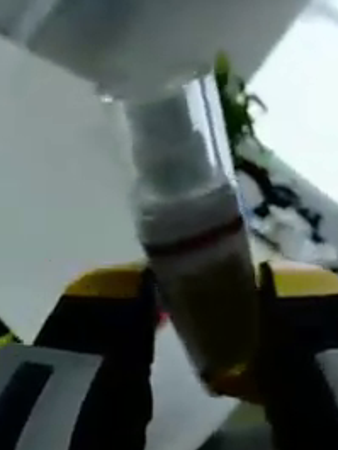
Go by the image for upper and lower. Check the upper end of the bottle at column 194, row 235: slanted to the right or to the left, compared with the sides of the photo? left
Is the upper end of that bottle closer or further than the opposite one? closer
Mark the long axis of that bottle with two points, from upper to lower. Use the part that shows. column 160, row 81 and column 232, row 385
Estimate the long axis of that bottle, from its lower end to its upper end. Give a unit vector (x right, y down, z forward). (-0.22, -0.88, -0.42)
